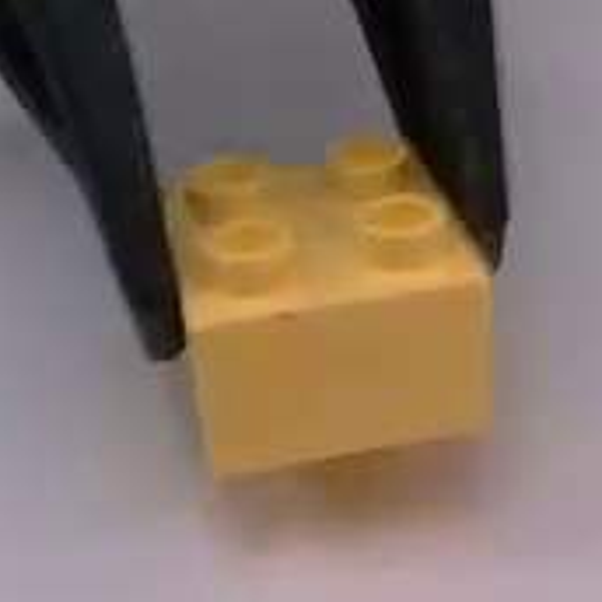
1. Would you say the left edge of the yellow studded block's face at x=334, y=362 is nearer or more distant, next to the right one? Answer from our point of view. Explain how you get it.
Normal (right, down, forward): x=0.16, y=0.49, z=-0.85
Result: Nearer
